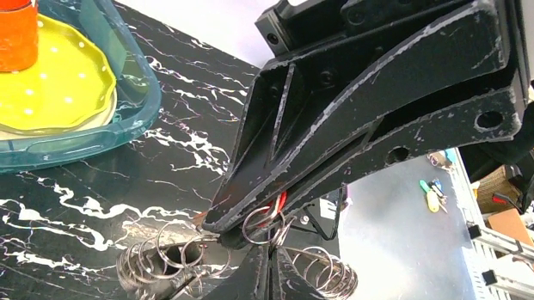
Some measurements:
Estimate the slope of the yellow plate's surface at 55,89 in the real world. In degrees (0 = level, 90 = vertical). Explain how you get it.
Normal (right, down, forward): x=0.45, y=-0.58, z=-0.68
Up: x=0.45, y=-0.58, z=-0.68
Result: 0 degrees
